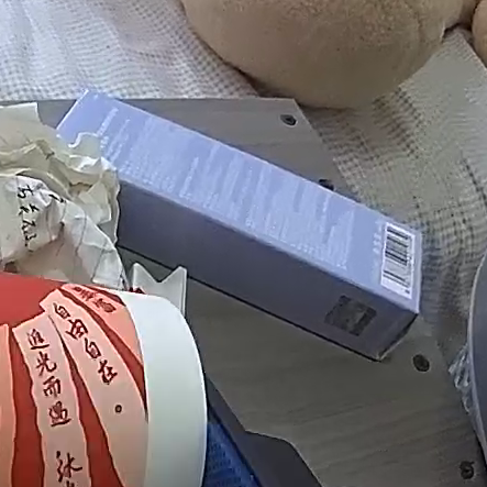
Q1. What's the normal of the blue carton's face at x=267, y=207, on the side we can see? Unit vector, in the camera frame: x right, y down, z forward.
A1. (0.35, -0.64, -0.69)

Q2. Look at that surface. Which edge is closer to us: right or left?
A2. Left.

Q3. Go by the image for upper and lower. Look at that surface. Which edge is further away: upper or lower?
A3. Upper.

